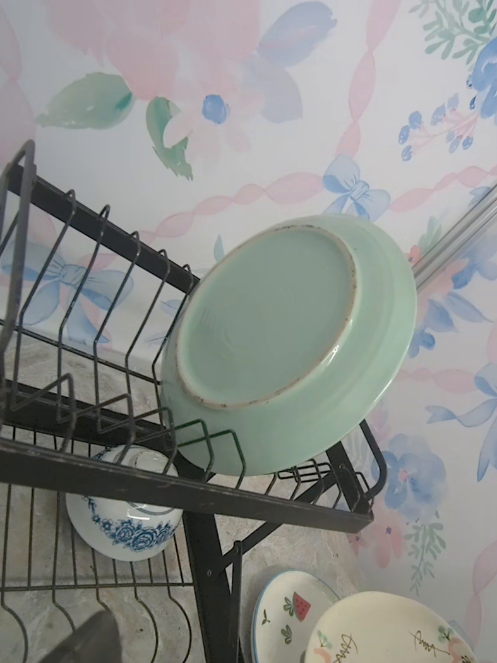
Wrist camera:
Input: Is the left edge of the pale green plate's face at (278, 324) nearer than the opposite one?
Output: no
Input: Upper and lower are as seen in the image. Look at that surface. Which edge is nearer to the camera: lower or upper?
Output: lower
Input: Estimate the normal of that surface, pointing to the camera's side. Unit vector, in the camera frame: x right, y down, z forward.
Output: x=-0.50, y=-0.54, z=-0.68
